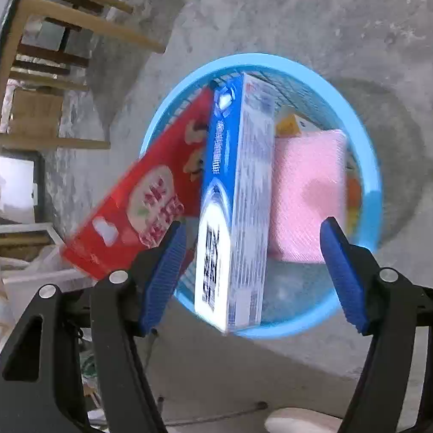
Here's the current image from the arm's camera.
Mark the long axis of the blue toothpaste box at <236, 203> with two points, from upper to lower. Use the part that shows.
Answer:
<243, 73> and <231, 332>
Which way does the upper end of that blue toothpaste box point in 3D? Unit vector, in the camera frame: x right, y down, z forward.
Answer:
(0.05, -1.00, -0.02)
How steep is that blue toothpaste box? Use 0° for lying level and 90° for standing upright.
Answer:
9°.
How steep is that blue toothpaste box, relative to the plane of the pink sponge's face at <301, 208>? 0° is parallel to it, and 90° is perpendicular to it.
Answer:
4°.
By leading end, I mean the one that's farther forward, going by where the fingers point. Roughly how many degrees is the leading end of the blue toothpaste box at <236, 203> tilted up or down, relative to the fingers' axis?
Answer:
64° up.
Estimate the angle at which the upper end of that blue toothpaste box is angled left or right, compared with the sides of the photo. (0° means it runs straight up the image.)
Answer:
3° right.
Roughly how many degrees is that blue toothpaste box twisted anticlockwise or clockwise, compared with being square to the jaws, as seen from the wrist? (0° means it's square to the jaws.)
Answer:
2° clockwise.
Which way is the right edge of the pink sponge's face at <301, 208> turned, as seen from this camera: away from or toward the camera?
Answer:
Toward.
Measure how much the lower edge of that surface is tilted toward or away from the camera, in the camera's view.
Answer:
3° away.
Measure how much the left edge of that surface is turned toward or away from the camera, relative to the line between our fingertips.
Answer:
22° away.
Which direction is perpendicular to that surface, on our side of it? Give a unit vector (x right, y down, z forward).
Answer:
(-0.49, 0.06, -0.87)
